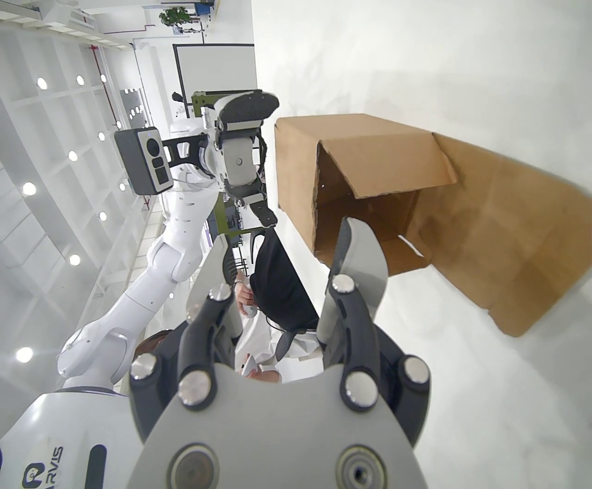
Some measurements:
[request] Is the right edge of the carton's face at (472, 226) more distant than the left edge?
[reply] no
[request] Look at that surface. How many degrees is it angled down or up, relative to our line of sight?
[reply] down by 14°
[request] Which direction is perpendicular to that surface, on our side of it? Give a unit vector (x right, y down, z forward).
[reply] [-0.94, 0.23, -0.26]
